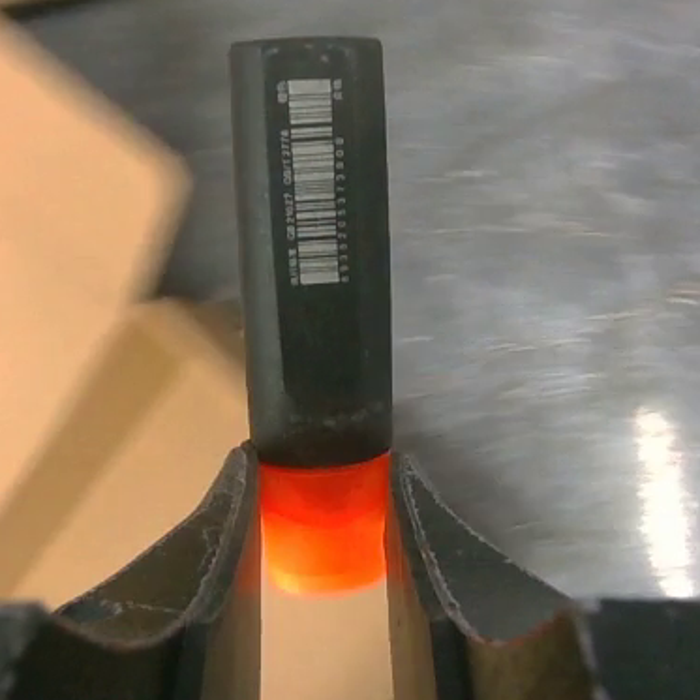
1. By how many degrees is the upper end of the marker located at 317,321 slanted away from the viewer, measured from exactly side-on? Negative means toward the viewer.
-11
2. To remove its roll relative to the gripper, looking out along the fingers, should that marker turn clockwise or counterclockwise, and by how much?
Turn it 2 degrees clockwise
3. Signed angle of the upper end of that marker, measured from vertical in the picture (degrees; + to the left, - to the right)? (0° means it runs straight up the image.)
2
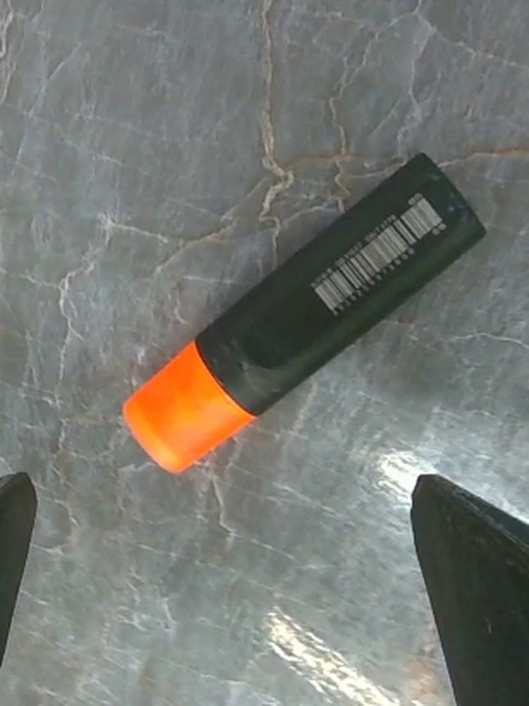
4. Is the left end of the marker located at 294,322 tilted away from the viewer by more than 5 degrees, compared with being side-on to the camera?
Yes
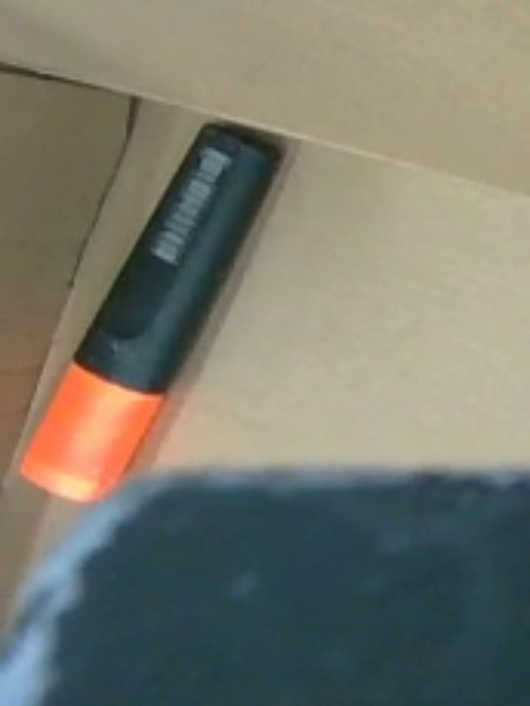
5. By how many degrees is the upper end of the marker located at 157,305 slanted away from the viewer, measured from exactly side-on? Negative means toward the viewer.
-16
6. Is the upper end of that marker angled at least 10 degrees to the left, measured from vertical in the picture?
No
